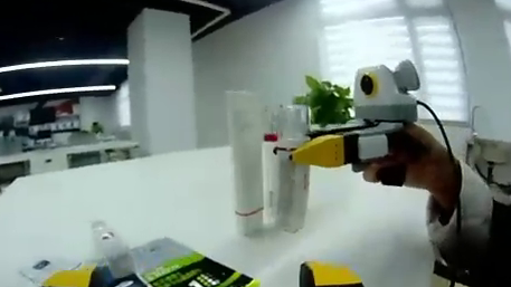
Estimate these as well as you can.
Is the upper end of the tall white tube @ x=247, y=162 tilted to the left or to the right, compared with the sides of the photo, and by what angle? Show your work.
Ends: upper x=240, y=90; lower x=250, y=235
Result: 4 degrees to the left
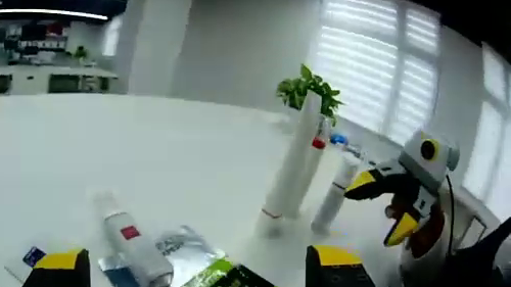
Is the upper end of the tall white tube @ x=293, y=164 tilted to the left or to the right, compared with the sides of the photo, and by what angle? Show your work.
Ends: upper x=317, y=93; lower x=263, y=232
Result: 21 degrees to the right
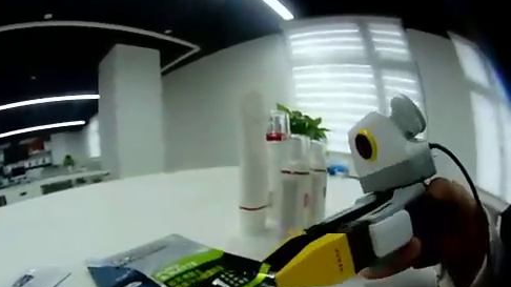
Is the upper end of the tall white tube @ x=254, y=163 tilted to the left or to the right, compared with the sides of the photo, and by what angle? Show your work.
Ends: upper x=251, y=91; lower x=252, y=235
Result: 0 degrees
